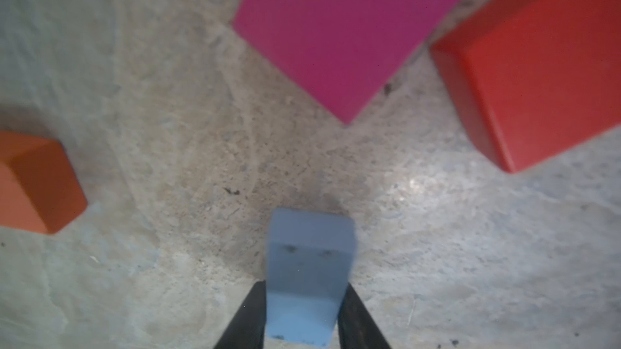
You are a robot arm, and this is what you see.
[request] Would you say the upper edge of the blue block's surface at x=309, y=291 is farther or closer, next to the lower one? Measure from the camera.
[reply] Closer.
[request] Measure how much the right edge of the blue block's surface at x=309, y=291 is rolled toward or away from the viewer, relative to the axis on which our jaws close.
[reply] Toward the viewer by 7°.
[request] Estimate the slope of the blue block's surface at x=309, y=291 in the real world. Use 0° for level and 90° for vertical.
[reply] 1°.
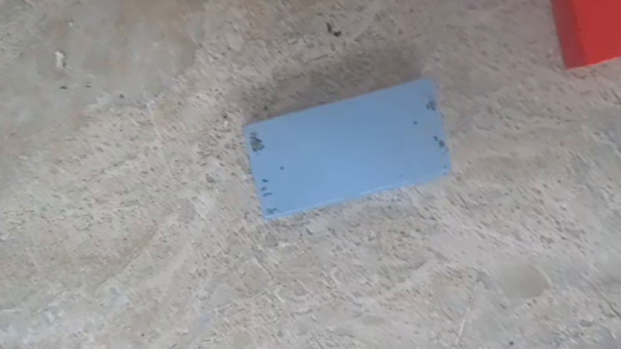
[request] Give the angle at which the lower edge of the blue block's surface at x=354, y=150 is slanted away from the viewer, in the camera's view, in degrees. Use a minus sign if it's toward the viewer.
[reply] 3
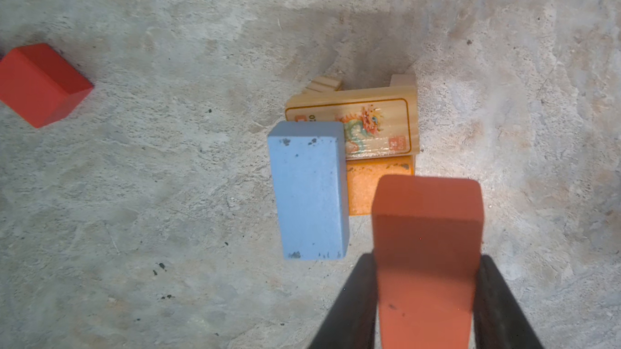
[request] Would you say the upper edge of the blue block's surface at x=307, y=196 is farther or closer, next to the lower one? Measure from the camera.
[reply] Closer.
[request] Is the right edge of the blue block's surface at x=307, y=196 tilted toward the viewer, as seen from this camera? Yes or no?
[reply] Yes.
